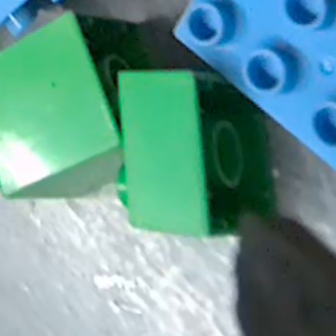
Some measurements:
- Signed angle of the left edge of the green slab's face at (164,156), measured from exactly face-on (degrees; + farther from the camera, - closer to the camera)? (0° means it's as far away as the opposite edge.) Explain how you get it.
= Normal (right, down, forward): [-0.47, 0.04, -0.88]
Result: 28
